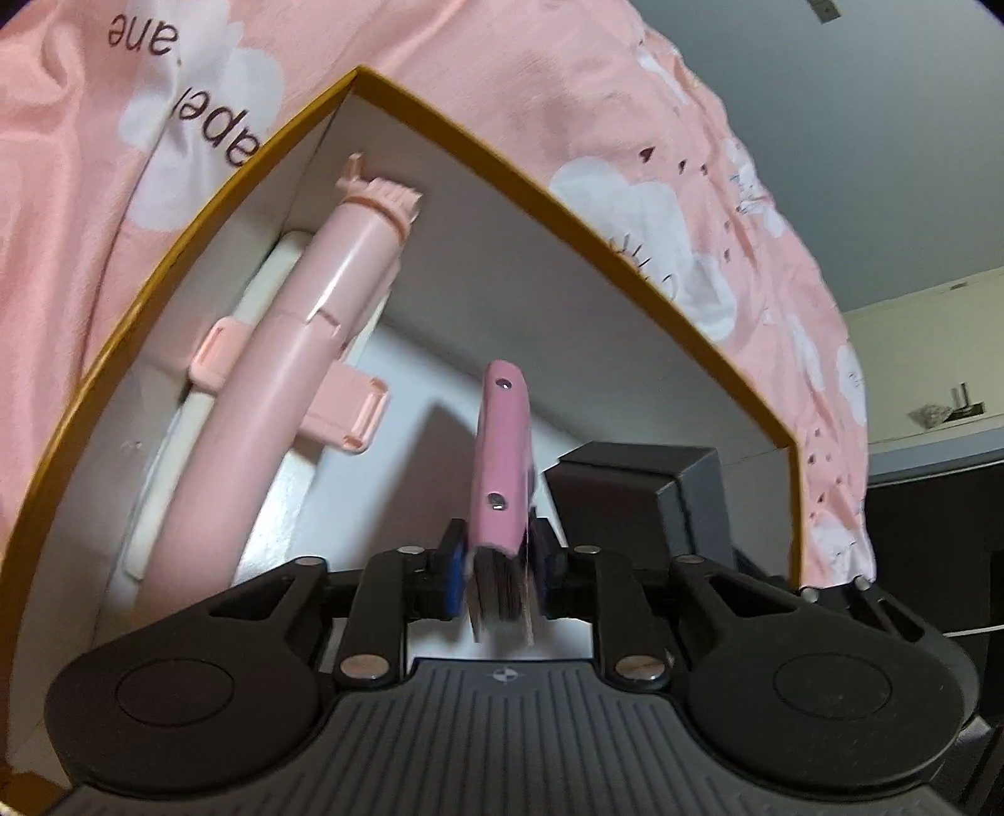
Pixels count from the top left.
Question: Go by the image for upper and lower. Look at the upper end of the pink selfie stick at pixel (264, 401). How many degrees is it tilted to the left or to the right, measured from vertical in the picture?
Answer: 28° right.

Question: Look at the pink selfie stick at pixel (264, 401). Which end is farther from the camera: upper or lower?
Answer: Upper.

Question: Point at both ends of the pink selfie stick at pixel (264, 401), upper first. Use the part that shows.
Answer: (404, 183) and (166, 638)

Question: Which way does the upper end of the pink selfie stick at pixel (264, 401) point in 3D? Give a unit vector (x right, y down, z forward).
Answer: (0.37, -0.87, 0.32)

